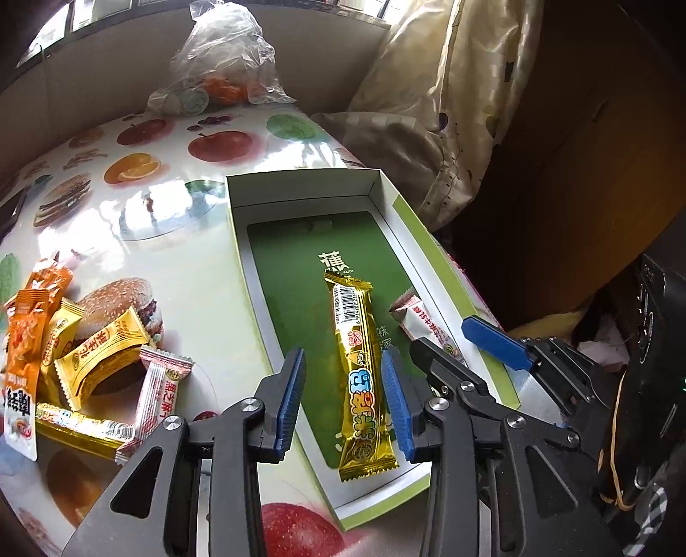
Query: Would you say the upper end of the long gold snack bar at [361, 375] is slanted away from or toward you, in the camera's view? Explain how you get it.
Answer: Ends: upper [351, 268]; lower [369, 479]
Axis, lower to upper (right, down, forward): x=-0.07, y=-0.86, z=0.51
Result: away
